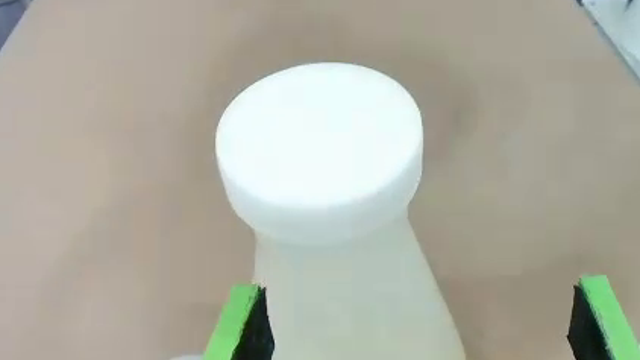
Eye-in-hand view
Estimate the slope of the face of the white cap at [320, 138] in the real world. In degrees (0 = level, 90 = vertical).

5°

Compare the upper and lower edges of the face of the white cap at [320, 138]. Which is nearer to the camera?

The lower edge

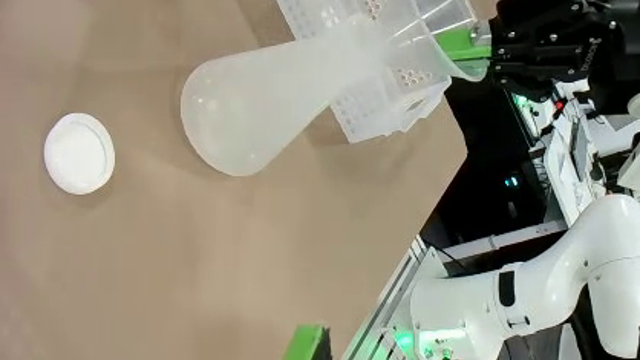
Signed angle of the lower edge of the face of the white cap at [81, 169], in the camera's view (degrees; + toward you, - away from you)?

17

